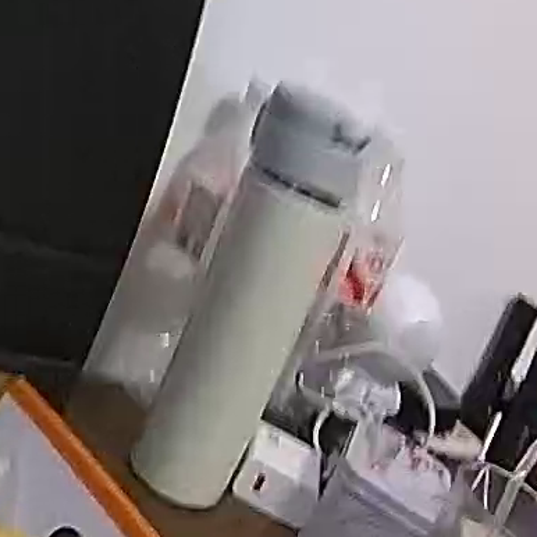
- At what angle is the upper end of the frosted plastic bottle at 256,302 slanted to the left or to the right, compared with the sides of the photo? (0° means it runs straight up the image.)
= to the right by 22°
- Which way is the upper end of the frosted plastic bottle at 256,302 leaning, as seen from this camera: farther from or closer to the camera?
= closer to the camera
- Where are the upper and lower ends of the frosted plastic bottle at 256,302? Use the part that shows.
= 327,99 and 169,499
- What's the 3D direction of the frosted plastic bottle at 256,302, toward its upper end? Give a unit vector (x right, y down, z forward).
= (0.39, -0.89, -0.22)
